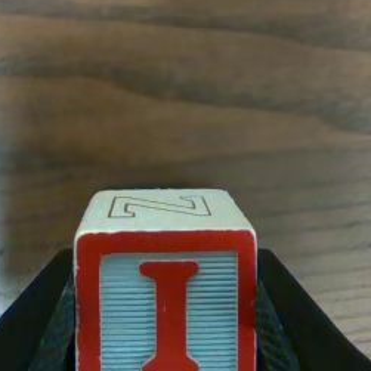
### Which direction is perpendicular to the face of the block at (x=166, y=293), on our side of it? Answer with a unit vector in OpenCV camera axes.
[0.14, 0.21, -0.97]

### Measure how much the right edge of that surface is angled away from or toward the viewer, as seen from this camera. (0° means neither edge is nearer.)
6° away

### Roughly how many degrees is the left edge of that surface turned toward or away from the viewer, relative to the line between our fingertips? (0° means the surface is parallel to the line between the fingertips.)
5° toward

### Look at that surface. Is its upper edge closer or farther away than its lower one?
Closer

